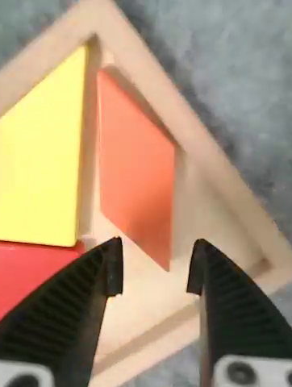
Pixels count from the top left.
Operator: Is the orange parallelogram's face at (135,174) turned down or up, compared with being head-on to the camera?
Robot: Down
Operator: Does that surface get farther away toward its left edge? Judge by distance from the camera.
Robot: Yes
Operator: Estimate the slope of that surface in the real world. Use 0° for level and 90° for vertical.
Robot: 9 degrees
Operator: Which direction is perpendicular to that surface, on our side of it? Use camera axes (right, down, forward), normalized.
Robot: [-0.15, 0.35, -0.93]
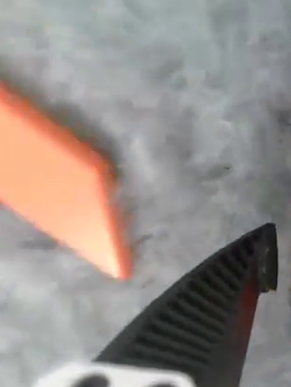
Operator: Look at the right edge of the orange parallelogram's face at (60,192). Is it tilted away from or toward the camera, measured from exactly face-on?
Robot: Toward
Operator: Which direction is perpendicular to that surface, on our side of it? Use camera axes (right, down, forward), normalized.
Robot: [-0.36, 0.34, -0.87]
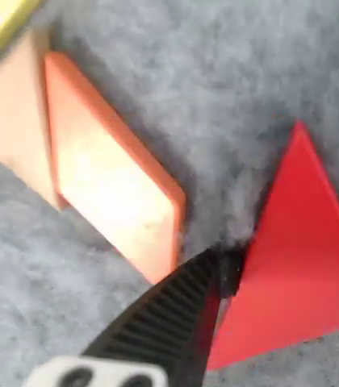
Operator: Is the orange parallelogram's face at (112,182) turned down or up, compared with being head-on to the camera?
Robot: Down
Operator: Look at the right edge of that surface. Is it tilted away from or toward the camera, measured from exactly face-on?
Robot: Toward
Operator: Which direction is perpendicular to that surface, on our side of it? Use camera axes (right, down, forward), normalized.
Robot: [-0.28, 0.45, -0.85]
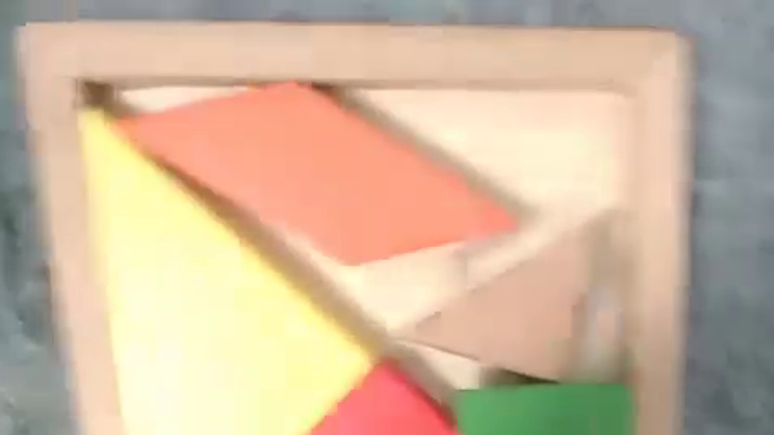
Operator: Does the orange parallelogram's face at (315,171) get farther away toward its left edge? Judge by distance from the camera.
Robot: Yes
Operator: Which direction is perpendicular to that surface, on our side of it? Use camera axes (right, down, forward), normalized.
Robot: [-0.12, -0.06, -0.99]
